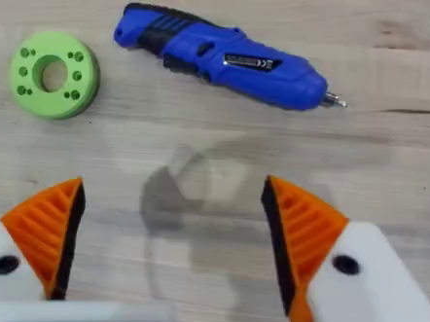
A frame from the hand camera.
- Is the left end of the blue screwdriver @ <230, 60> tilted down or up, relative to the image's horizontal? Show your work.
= Ends: left <119, 15>; right <345, 107>
Result: Up.
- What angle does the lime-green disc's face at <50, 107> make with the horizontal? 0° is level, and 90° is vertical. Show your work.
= Normal (right, down, forward): (0.01, 0.00, -1.00)
Up: (0.02, -0.01, -1.00)
Result: 1 deg.
